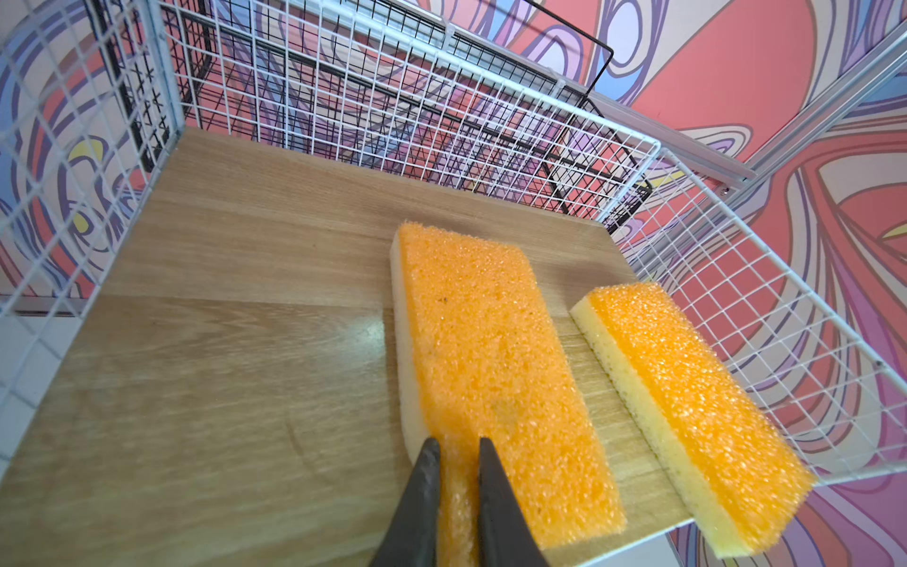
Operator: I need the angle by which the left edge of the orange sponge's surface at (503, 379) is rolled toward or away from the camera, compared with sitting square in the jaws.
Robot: toward by 25 degrees
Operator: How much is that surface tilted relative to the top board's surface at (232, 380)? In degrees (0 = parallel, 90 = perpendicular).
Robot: 3 degrees
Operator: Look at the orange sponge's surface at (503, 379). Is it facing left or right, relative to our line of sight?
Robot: right
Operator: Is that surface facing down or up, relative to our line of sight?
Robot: up
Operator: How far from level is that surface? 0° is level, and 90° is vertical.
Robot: 3 degrees
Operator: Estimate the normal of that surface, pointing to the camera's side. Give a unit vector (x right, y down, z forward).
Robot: [0.43, -0.60, -0.68]
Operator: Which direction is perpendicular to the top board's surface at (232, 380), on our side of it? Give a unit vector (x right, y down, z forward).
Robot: [0.38, -0.61, -0.69]
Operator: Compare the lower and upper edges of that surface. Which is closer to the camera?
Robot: lower
